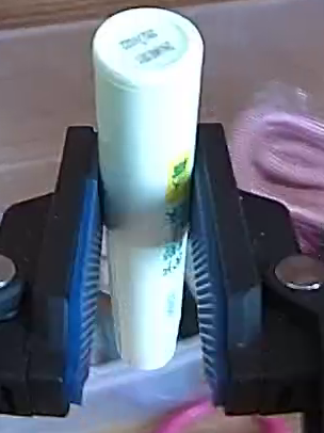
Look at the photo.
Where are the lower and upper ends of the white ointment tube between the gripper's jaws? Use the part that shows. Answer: (150, 368) and (146, 9)
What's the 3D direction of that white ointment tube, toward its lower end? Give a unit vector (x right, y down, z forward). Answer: (-0.01, 0.62, 0.79)
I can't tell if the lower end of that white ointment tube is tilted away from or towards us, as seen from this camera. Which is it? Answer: away
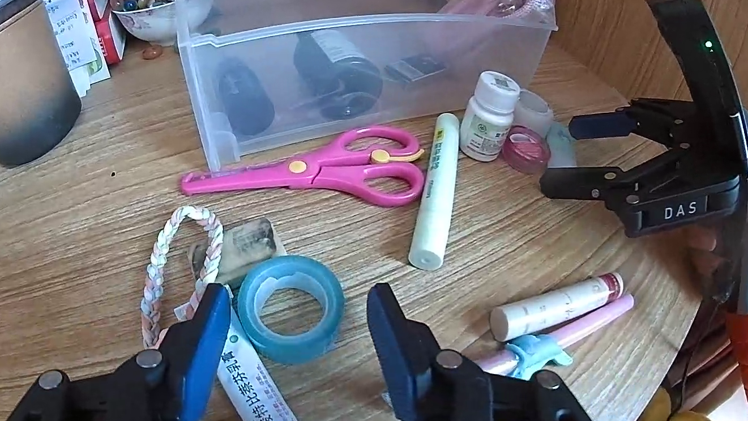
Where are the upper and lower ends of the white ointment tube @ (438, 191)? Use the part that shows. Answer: (447, 113) and (423, 269)
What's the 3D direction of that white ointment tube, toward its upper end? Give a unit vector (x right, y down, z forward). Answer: (0.24, -0.73, 0.64)
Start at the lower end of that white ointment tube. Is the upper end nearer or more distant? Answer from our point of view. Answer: more distant
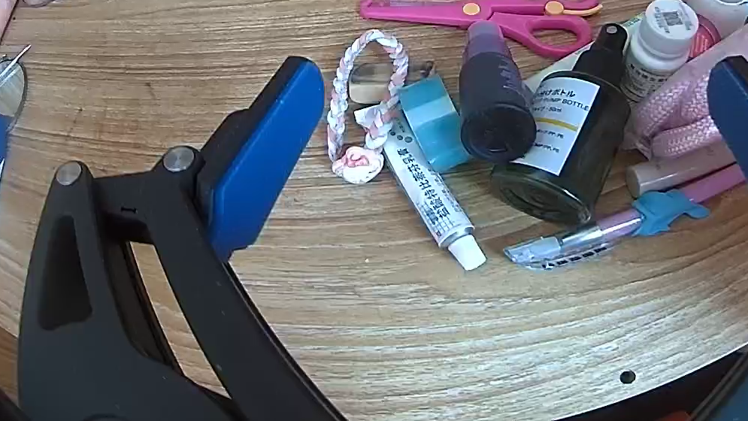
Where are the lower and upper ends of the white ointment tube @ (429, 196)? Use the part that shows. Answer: (478, 267) and (384, 121)
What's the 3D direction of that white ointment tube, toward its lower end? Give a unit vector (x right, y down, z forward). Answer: (0.40, 0.83, -0.40)
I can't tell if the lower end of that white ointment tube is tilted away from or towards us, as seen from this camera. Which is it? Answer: towards
